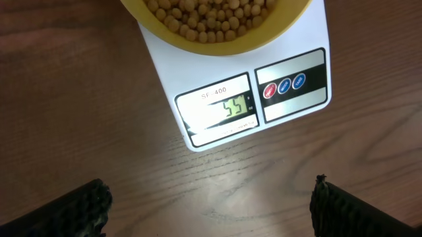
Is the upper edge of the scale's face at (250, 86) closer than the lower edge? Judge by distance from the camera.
Yes

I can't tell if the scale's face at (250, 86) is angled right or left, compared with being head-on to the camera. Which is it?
Right

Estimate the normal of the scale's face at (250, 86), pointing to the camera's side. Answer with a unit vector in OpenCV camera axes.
x=0.17, y=0.37, z=-0.91

